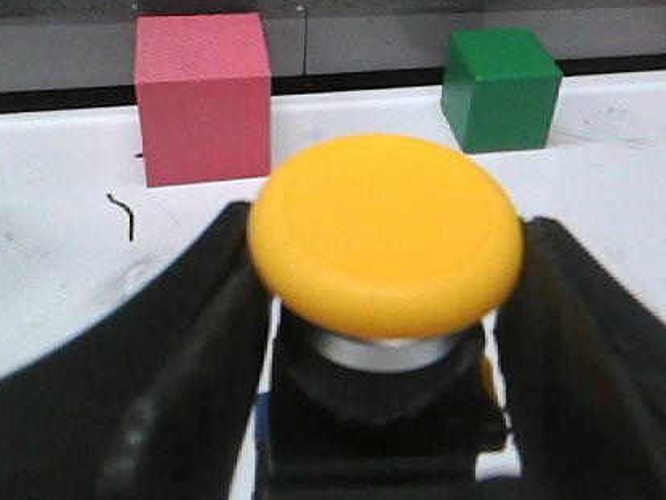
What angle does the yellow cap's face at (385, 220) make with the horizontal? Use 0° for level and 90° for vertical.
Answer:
3°
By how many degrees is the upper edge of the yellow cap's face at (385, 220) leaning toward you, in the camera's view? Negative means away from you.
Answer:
-50
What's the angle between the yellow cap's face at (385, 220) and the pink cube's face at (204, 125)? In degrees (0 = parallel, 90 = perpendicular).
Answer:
87°
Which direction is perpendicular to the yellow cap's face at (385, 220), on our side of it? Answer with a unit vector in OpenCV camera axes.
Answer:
[0.04, -0.74, -0.67]
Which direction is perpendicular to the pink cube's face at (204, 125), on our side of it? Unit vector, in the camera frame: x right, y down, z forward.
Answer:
[0.18, 0.71, -0.69]
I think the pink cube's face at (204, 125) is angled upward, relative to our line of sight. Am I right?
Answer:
No
